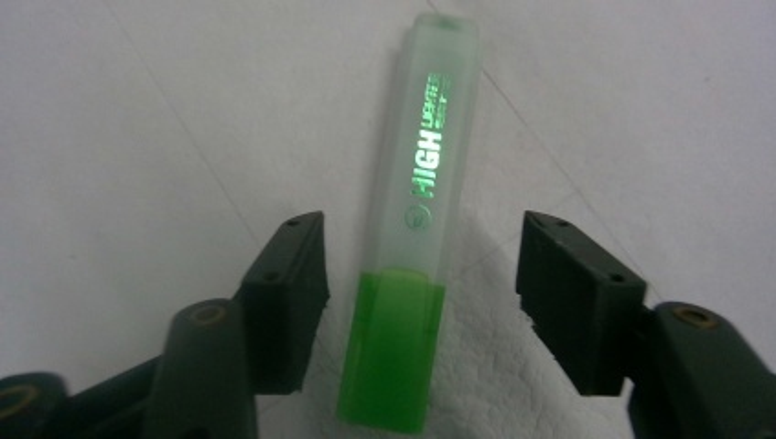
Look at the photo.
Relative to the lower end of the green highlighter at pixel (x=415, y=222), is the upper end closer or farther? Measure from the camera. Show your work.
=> Ends: upper (x=451, y=16); lower (x=379, y=428)
Axis, lower to upper (right, down, forward): (0.18, -0.97, 0.13)
Result: Farther.
